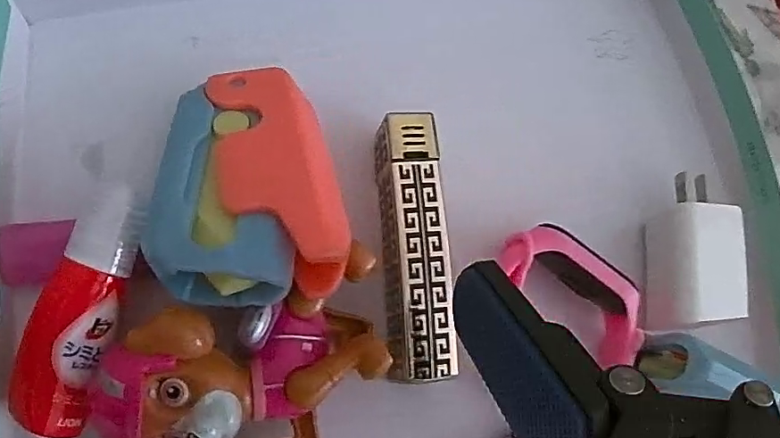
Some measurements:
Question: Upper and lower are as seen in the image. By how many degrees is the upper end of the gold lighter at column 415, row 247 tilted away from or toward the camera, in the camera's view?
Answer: away from the camera by 11 degrees

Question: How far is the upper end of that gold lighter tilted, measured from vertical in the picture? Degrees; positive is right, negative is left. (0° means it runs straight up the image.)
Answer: -5

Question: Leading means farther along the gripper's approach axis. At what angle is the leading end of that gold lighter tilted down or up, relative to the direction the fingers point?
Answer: up by 49 degrees

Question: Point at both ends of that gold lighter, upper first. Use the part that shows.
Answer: column 400, row 111 and column 422, row 382

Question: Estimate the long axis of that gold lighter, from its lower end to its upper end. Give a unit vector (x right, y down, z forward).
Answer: (-0.09, -0.97, 0.23)

